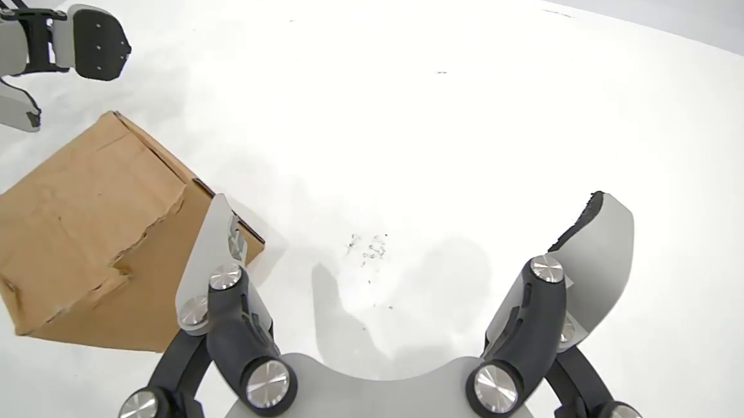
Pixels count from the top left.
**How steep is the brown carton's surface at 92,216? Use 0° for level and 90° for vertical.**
2 degrees

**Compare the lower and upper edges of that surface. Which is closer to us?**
the lower edge

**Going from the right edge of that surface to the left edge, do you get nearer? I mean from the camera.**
no

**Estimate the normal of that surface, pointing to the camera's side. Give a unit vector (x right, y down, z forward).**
[-0.11, -0.42, -0.90]

